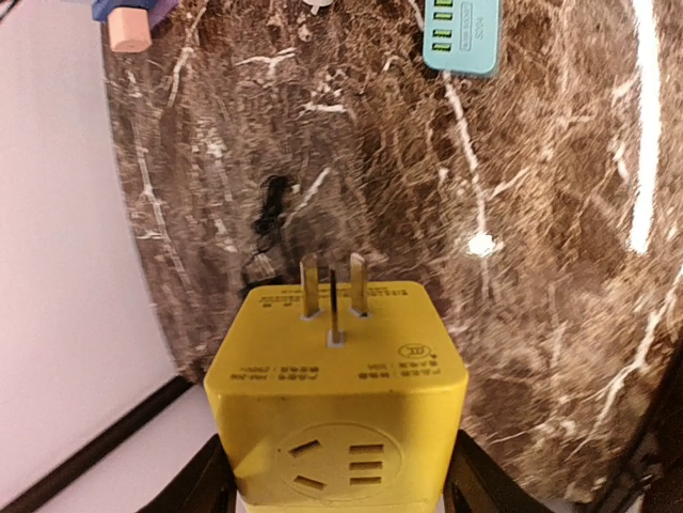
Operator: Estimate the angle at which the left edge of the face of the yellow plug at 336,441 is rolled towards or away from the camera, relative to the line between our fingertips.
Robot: 0°.
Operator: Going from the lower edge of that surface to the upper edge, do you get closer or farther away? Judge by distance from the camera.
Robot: Closer.
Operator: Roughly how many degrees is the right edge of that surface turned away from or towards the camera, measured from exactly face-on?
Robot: 0°.
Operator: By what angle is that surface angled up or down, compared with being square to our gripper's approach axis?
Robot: Up by 9°.
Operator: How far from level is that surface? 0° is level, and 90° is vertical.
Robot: 30°.
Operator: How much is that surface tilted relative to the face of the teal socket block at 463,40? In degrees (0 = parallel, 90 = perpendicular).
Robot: 32°.
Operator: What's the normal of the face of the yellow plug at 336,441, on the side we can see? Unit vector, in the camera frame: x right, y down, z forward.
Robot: [0.01, 0.25, -0.97]
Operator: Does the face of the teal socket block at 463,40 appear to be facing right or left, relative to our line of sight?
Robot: Left.
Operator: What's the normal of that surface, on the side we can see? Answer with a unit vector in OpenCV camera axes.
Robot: [-0.49, 0.37, -0.79]
